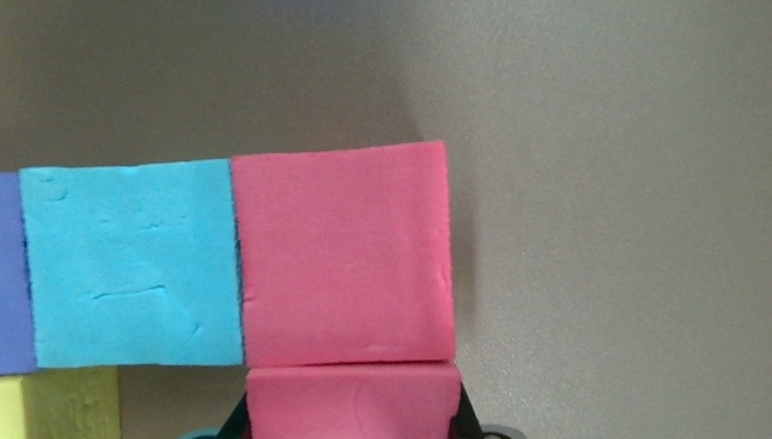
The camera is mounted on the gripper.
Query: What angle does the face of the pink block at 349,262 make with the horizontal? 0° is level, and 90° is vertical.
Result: 1 degree
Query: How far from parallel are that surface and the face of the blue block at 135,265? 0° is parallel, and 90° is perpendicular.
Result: 1 degree
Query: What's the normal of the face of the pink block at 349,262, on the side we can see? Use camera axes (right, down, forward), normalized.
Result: x=-0.04, y=0.02, z=-1.00
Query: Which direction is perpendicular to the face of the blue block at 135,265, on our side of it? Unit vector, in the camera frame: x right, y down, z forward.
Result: x=-0.02, y=0.03, z=-1.00
